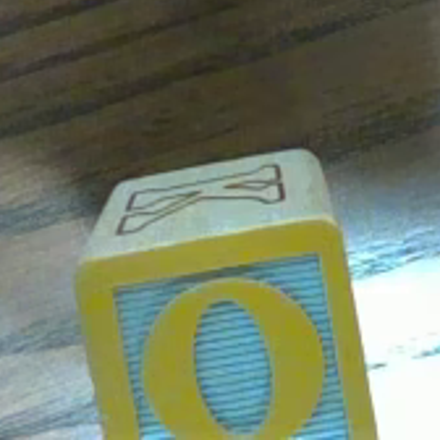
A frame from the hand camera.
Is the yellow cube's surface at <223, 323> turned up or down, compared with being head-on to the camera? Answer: Down
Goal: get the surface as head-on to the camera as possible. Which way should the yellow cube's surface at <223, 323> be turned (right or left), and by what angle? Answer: Turn it 1° right
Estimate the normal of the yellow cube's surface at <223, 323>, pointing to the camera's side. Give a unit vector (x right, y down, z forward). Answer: x=-0.02, y=0.31, z=-0.95
